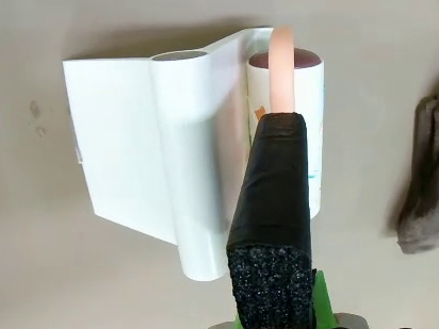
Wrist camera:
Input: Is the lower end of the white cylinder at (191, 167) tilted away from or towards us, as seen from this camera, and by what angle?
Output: away by 27 deg
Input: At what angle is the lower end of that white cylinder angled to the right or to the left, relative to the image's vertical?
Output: right by 7 deg
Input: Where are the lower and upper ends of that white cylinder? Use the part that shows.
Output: (208, 280) and (179, 52)
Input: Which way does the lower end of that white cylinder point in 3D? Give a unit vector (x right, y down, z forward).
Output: [0.08, 0.91, 0.42]
